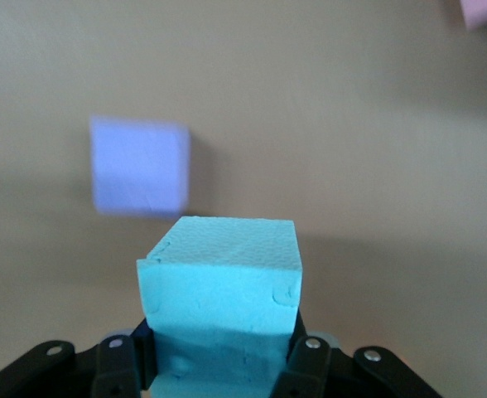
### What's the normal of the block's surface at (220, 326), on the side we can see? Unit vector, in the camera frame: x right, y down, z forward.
x=-0.06, y=0.27, z=-0.96

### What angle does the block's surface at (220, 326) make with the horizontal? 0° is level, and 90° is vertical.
8 deg

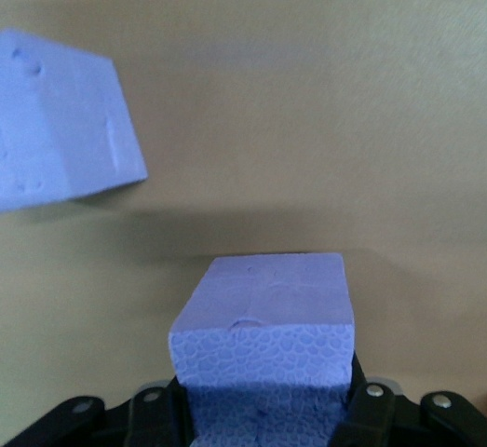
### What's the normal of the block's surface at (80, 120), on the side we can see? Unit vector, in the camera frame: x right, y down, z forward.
x=0.94, y=-0.17, z=-0.28

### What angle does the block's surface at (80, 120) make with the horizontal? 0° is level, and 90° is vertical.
90 deg

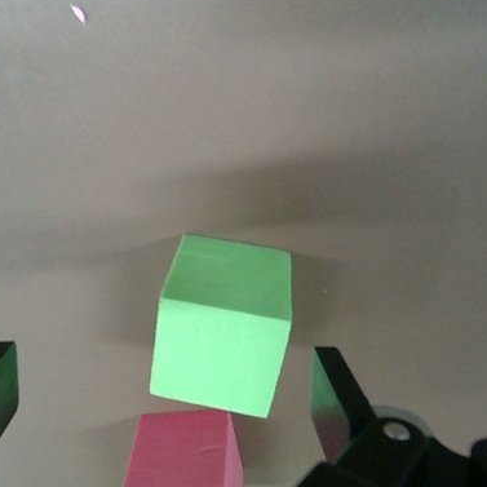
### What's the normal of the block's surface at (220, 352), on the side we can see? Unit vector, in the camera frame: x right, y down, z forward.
x=-0.04, y=0.49, z=-0.87

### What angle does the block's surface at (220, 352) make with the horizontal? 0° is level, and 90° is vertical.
3 deg

